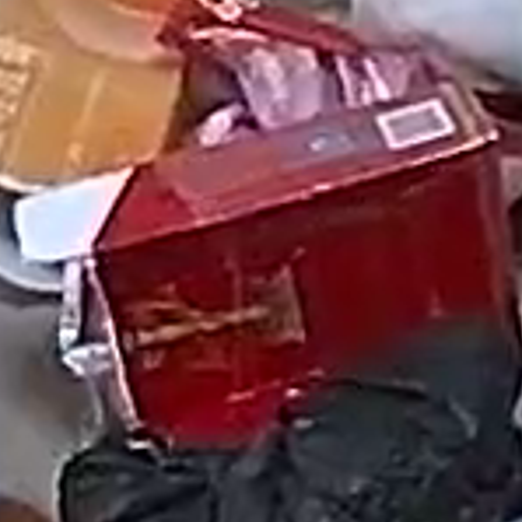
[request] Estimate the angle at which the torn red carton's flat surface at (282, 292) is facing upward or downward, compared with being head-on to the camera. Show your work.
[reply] Normal (right, down, forward): (0.15, 0.49, -0.86)
Result: 31° downward
